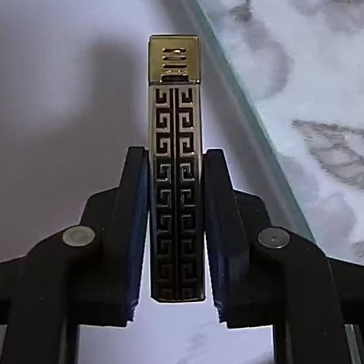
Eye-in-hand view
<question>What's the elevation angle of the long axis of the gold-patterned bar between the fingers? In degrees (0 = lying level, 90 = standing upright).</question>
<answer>0 degrees</answer>
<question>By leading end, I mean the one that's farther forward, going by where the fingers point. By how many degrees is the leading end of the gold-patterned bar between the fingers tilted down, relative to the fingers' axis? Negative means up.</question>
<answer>-55</answer>
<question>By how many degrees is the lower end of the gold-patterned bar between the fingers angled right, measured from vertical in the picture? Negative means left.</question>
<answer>2</answer>
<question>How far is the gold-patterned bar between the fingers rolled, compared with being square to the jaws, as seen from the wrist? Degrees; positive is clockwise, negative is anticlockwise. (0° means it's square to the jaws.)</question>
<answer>-2</answer>
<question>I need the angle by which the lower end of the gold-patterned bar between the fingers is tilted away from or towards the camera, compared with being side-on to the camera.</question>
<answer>Towards by 4 degrees</answer>
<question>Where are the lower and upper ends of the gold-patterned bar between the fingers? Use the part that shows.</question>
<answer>(x=180, y=302) and (x=172, y=34)</answer>
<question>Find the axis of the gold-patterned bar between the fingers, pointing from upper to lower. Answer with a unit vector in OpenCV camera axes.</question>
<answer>x=0.03, y=1.00, z=-0.04</answer>
